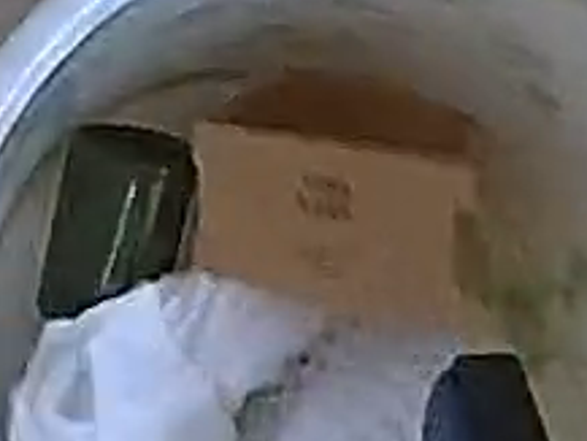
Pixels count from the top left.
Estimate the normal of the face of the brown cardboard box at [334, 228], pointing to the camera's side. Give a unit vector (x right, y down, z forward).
(0.04, 0.03, -1.00)
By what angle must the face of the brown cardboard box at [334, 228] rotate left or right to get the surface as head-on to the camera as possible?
Turn it left by 4 degrees.
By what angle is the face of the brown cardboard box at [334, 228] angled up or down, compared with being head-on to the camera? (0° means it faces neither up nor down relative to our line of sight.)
Down by 2 degrees.
